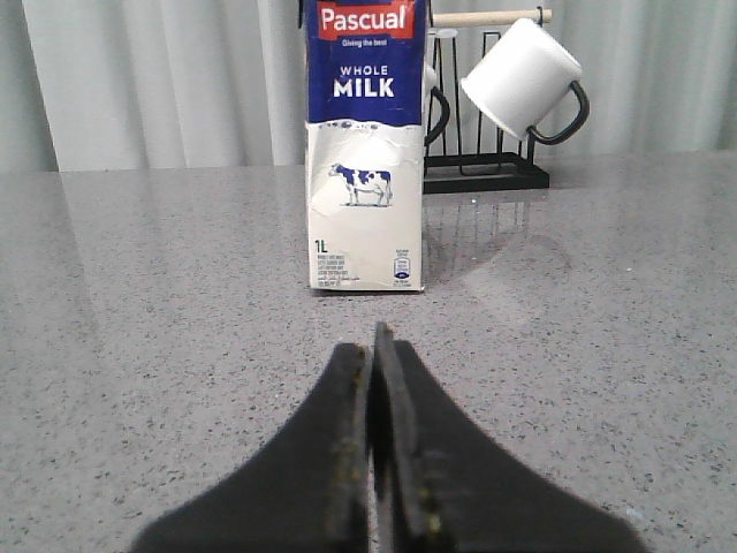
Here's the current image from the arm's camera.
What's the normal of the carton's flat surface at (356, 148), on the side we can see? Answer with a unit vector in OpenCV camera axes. x=-0.09, y=0.36, z=-0.93
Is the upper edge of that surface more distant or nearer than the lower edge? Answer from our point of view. Nearer.
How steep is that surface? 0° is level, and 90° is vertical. 87 degrees.
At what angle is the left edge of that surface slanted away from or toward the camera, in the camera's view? Away by 6 degrees.
